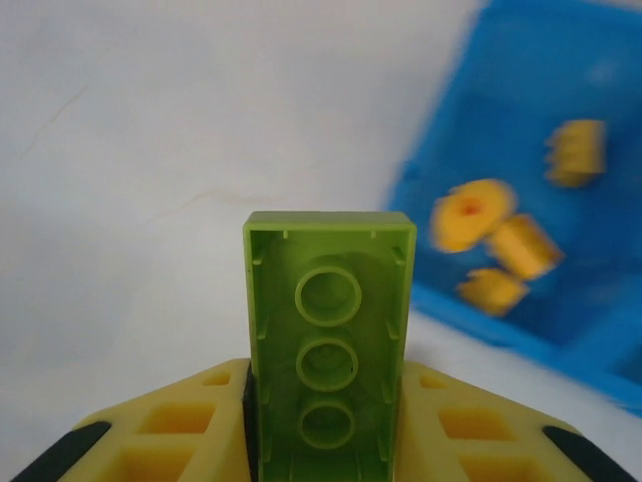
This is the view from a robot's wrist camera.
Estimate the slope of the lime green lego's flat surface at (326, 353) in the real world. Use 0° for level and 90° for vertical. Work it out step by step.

Normal (right, down, forward): (-0.01, 0.17, -0.99)
Up: (-0.13, -0.27, -0.95)
Result: 26 degrees

